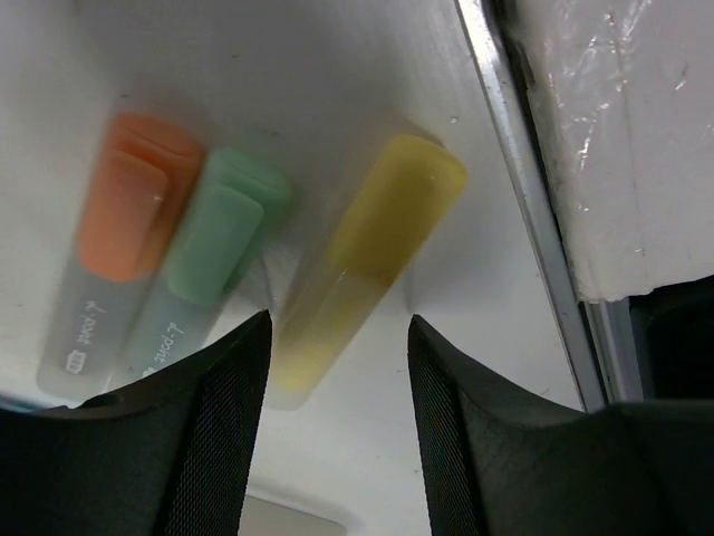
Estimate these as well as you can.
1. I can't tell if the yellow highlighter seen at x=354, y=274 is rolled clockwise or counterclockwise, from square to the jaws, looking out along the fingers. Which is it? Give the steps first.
Ends: upper x=438, y=145; lower x=269, y=404
Axis, lower to upper (right, down, forward): [0.46, -0.70, -0.55]
Fingers: [0.01, -0.77, 0.64]
Result: CW.
